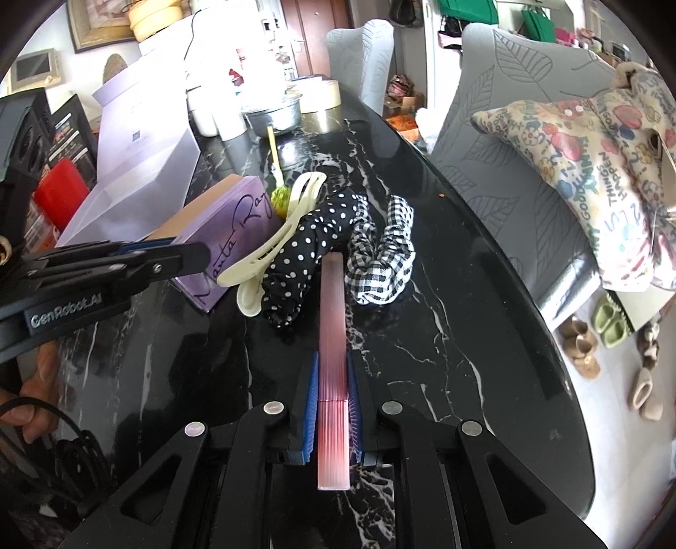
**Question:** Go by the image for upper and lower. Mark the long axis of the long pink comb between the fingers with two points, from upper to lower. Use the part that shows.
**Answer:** (332,252) and (333,490)

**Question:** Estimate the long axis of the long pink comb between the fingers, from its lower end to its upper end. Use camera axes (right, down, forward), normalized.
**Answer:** (-0.02, -0.73, 0.69)

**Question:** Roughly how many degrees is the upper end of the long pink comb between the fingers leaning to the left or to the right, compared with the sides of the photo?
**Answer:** 0°

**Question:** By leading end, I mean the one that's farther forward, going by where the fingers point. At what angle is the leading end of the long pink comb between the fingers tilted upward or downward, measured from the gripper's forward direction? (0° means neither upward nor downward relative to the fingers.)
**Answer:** up by 35°

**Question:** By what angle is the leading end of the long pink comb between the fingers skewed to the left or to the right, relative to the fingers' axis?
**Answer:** 0°

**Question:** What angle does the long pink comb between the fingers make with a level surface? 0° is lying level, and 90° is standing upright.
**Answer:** 5°

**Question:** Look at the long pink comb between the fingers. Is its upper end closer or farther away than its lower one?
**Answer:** farther away

